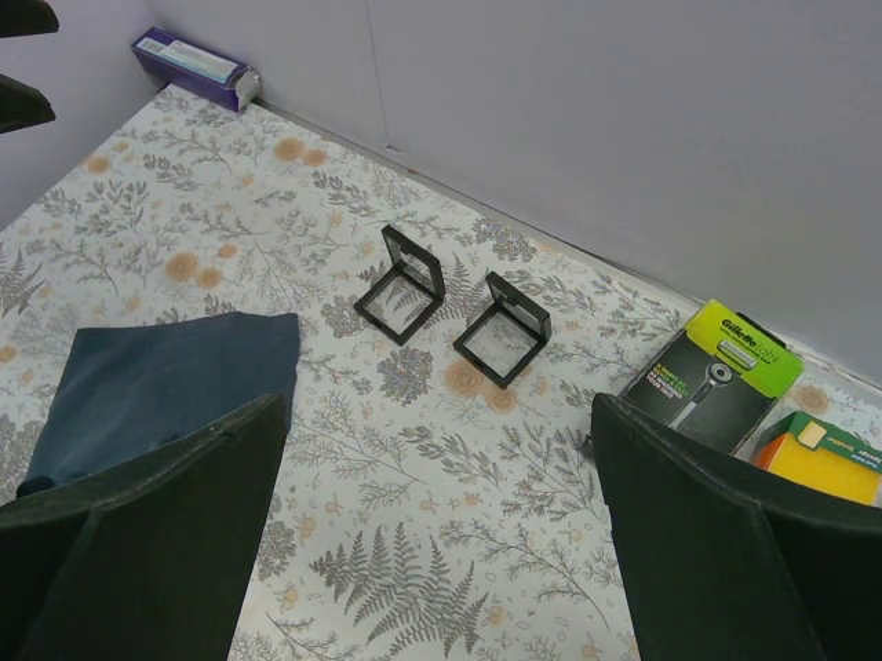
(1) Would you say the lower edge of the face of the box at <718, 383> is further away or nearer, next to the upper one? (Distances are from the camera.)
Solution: nearer
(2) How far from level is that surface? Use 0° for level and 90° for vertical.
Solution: 3°
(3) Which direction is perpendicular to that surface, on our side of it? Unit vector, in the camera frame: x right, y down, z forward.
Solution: (-0.14, -0.41, -0.90)
